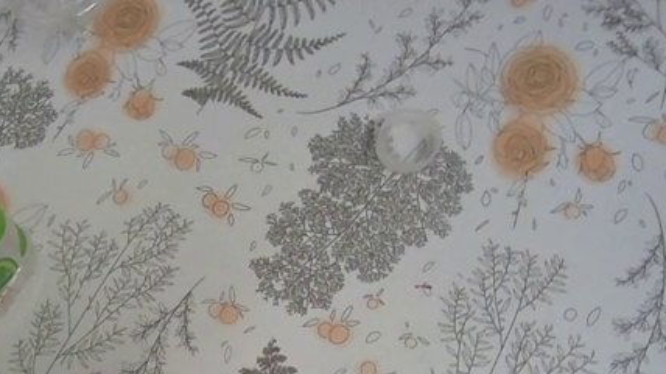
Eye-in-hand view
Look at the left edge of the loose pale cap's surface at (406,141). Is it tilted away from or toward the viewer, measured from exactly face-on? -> Toward the viewer
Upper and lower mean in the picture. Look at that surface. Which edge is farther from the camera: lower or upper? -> The upper edge
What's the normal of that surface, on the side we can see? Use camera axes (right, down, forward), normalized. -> [0.13, -0.41, -0.90]
